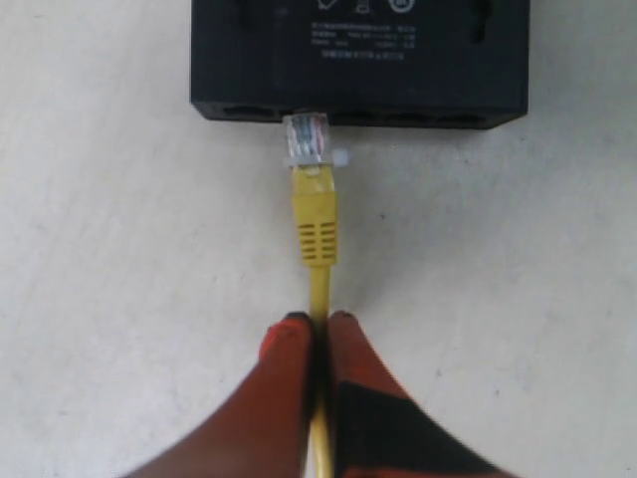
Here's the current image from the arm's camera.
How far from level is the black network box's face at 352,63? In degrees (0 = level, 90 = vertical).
2°
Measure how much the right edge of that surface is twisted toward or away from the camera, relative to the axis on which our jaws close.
Away by 2°
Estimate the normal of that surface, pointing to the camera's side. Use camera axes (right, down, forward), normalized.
x=0.04, y=0.05, z=-1.00
